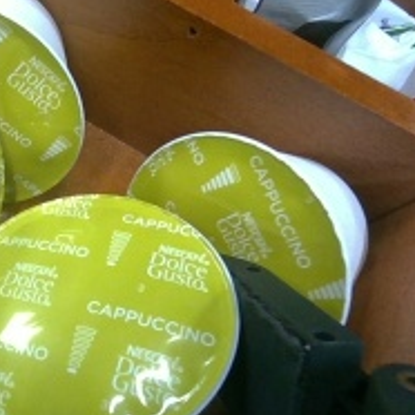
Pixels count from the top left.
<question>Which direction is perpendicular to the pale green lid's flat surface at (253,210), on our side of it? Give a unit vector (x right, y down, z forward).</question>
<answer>(-0.42, 0.24, -0.87)</answer>
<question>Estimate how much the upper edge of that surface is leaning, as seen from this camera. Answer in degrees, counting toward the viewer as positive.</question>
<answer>15</answer>
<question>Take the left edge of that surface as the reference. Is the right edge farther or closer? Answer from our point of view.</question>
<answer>closer</answer>
